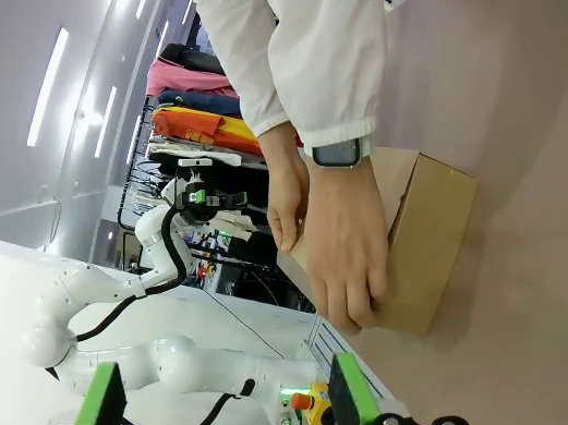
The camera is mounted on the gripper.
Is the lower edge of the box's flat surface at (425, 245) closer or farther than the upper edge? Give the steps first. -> Normal (right, down, forward): [0.23, 0.22, -0.95]
Result: Farther.
